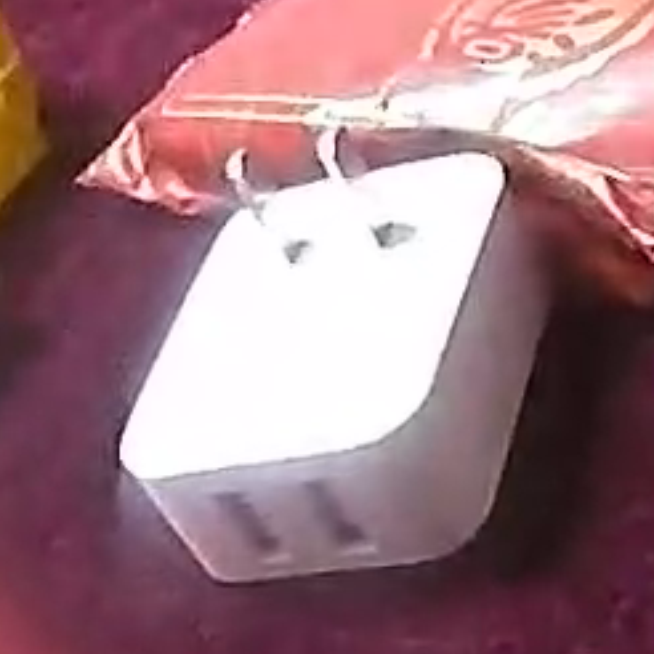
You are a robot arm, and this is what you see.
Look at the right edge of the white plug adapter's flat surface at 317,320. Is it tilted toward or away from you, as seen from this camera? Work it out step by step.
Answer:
Normal (right, down, forward): [-0.42, -0.69, -0.58]
Result: Toward
